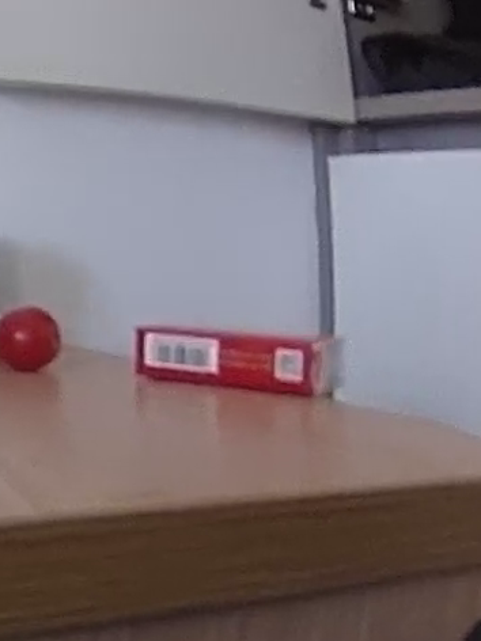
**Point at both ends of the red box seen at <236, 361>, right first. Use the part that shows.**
<337, 371> and <133, 353>

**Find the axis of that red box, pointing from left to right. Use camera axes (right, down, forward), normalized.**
x=0.94, y=0.03, z=-0.35

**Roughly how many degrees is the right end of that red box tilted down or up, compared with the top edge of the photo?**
Down by 5°

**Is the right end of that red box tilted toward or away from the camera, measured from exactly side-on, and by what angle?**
Toward by 21°

